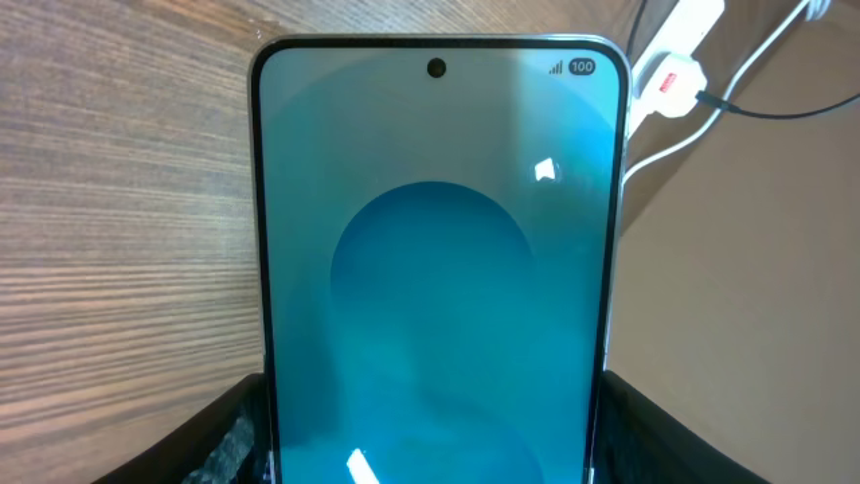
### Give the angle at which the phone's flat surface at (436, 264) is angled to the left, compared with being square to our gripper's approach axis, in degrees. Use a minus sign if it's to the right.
0

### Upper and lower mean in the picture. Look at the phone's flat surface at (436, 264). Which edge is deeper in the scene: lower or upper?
the lower edge

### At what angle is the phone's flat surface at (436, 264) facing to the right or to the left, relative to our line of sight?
to the right by 1°

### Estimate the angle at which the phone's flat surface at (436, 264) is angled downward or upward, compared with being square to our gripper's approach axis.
upward by 14°

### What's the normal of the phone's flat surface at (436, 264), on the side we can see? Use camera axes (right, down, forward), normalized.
x=0.00, y=0.21, z=-0.98

